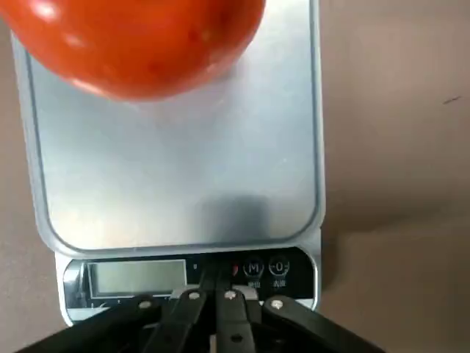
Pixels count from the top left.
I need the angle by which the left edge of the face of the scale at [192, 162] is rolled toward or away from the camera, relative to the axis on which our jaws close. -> Toward by 3 deg
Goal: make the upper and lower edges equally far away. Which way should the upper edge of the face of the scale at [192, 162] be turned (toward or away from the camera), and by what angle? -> Turn it away from the camera by 1 deg
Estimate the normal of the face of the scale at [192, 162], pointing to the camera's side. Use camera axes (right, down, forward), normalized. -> (0.03, 0.07, -1.00)
